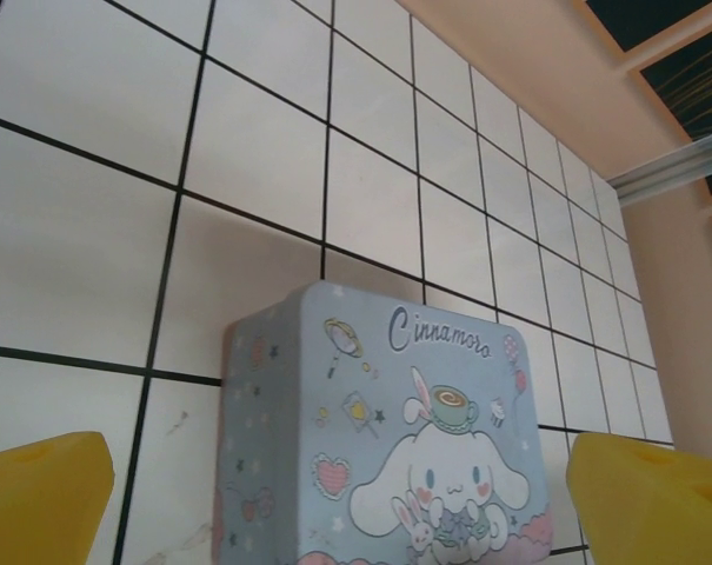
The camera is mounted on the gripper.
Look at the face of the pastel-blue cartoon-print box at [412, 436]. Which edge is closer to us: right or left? the left edge
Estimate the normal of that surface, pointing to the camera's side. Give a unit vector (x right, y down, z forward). x=0.66, y=-0.26, z=-0.71
